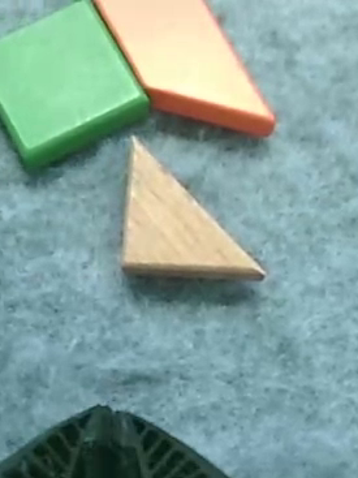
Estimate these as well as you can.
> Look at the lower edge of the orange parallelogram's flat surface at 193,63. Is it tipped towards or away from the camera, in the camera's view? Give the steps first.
Normal (right, down, forward): [0.04, -0.35, -0.94]
Result: Towards the camera.
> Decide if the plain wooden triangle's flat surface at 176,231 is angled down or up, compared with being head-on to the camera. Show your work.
Normal (right, down, forward): [0.03, -0.35, -0.94]
Result: Up.
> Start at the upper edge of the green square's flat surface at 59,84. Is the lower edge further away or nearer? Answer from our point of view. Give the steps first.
Normal (right, down, forward): [0.04, -0.33, -0.94]
Result: Nearer.
